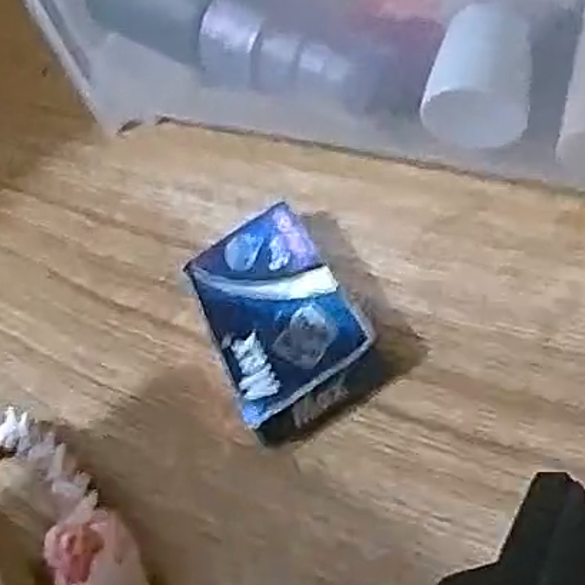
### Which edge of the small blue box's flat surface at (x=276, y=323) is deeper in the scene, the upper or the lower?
Upper.

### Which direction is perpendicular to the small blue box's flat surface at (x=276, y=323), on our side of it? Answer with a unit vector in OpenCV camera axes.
x=-0.40, y=-0.61, z=-0.69

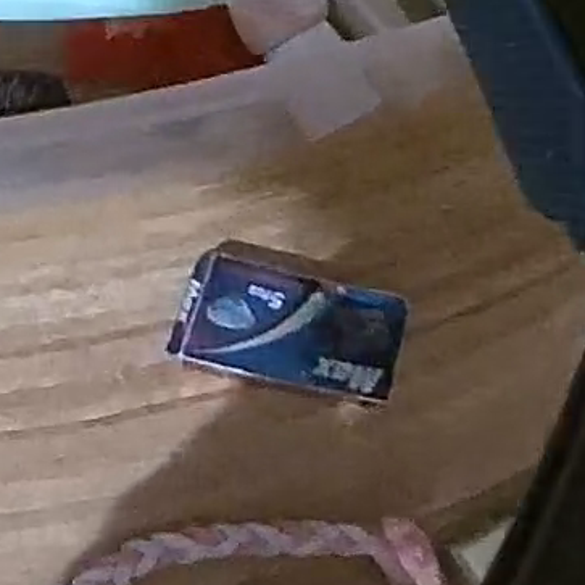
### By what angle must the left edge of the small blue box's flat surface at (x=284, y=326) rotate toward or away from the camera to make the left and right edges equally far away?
Turn it away from the camera by 16 degrees.

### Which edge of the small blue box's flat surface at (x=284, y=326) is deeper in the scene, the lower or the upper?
Upper.

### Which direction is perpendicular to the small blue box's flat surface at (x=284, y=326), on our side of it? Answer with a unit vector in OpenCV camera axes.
x=0.28, y=-0.21, z=-0.94

